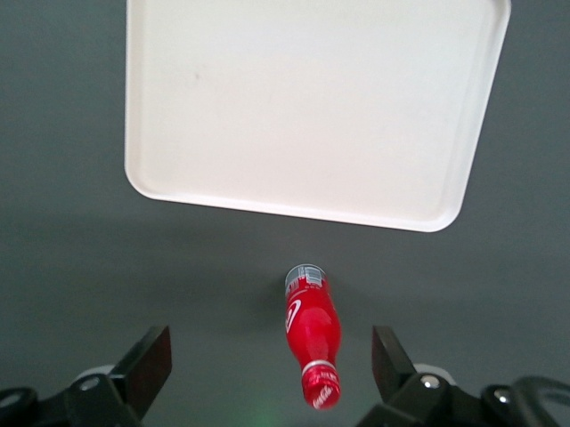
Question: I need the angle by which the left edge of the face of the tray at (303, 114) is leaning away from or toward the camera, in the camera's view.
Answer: Toward the camera by 4 deg.

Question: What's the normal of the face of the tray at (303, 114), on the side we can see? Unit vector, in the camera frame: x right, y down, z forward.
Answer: (0.02, 0.26, -0.97)

